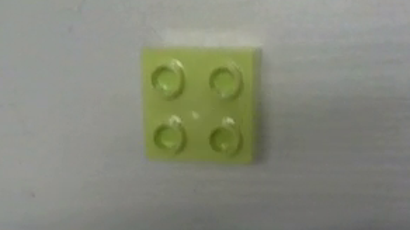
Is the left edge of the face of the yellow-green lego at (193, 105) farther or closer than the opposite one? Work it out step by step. Normal (right, down, forward): (-0.15, 0.16, -0.98)
Result: farther
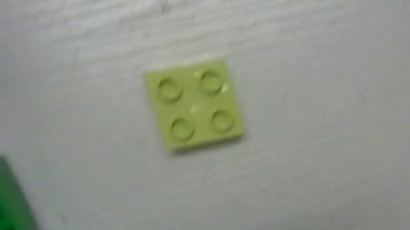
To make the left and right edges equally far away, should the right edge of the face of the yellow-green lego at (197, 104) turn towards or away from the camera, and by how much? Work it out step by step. Normal (right, down, forward): (0.01, 0.00, -1.00)
Result: 0°
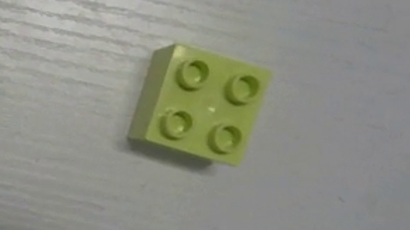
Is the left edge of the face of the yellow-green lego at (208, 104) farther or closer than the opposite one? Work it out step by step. Normal (right, down, forward): (0.40, 0.00, -0.92)
Result: closer
